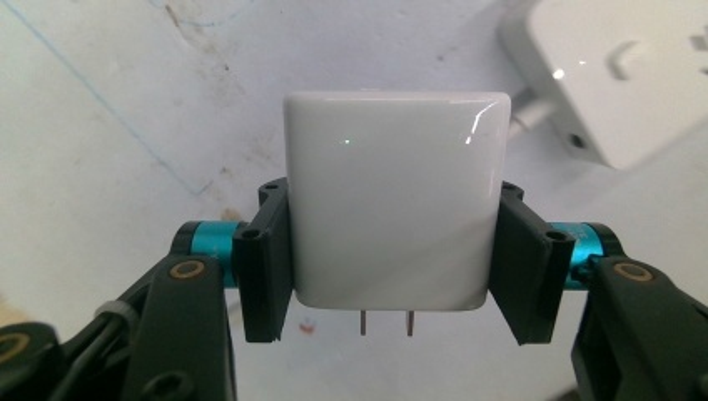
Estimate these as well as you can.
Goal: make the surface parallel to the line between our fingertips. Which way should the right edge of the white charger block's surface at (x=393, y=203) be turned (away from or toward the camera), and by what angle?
turn it 2 degrees away from the camera
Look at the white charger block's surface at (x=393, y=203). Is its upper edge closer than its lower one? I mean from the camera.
yes
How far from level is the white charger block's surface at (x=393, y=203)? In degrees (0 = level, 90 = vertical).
2 degrees
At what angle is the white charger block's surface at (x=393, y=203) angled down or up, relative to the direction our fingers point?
0 degrees
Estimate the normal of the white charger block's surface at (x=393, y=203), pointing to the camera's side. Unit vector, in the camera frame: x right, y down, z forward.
(-0.03, 0.30, -0.95)
